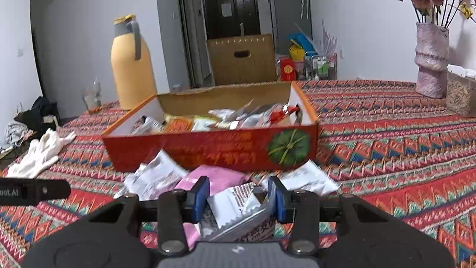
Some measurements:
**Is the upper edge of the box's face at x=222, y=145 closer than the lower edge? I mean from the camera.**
yep

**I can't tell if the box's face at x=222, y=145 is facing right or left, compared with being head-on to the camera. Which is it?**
left

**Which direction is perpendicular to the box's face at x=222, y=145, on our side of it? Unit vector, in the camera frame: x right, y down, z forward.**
[-0.08, 0.49, -0.87]

